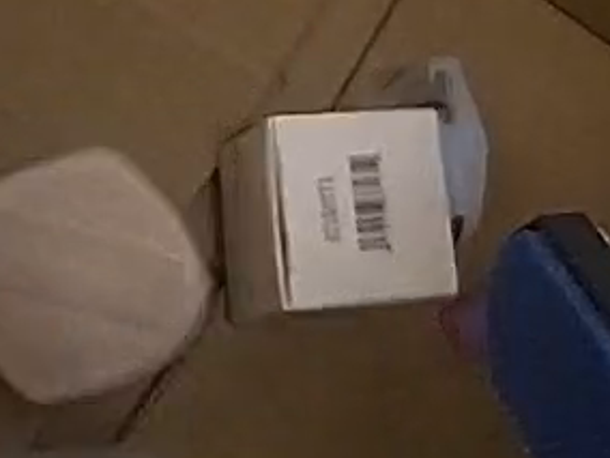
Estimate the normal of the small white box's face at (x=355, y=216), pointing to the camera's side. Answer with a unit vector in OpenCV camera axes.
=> [0.37, -0.09, -0.92]
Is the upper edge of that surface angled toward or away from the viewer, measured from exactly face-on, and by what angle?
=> away by 6 deg
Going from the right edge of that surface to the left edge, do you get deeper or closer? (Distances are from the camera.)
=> closer
